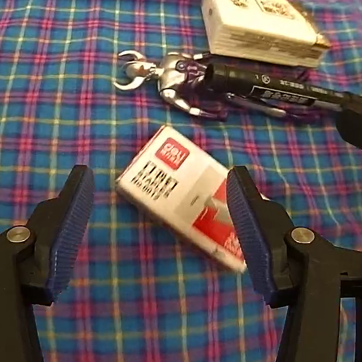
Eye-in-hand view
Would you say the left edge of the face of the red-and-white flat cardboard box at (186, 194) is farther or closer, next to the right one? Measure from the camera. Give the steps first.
Normal (right, down, forward): [0.19, -0.24, -0.95]
Result: closer
